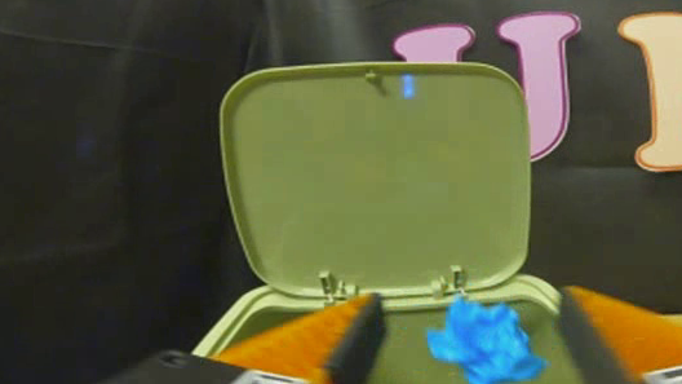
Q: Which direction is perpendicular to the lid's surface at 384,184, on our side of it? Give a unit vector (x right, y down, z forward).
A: (-0.12, 0.24, -0.96)
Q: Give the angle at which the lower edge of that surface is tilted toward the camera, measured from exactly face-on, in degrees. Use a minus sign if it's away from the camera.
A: -13
